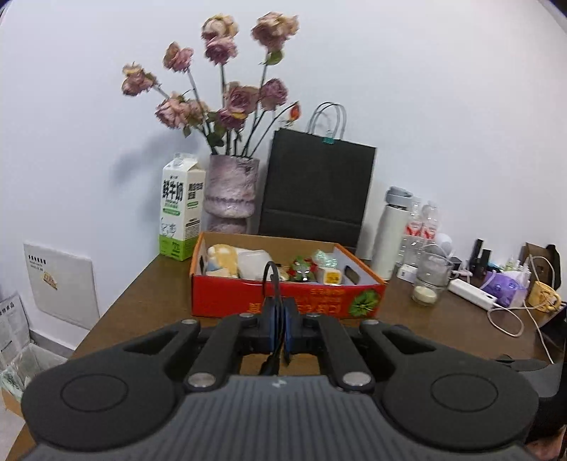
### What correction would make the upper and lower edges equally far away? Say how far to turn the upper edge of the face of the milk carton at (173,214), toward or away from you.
turn it away from me by 11 degrees

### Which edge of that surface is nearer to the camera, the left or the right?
right

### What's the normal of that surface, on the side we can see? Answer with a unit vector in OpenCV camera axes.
[-0.27, 0.20, -0.94]

